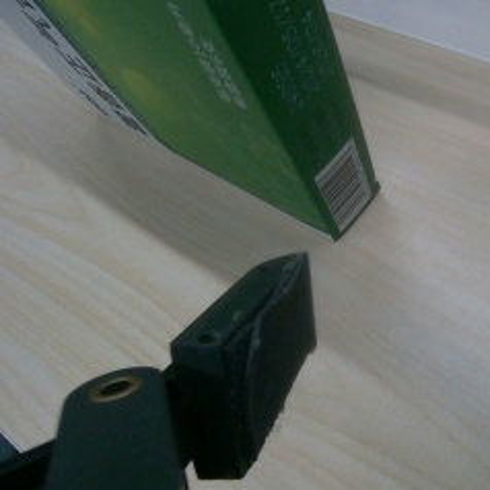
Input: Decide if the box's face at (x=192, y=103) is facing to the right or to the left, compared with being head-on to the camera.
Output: Left
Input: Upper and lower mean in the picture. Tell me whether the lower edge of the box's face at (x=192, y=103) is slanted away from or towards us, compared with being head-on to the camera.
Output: Away
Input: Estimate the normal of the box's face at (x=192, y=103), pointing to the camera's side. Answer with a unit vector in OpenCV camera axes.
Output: [-0.63, 0.76, -0.16]
